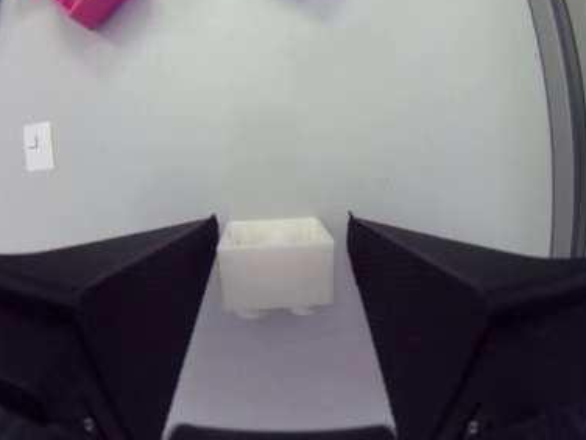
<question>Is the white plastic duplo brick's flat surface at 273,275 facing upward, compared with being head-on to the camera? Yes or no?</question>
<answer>no</answer>
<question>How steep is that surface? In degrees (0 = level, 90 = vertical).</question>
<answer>1°</answer>
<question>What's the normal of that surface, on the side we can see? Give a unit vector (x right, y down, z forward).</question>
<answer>x=0.09, y=0.21, z=-0.97</answer>
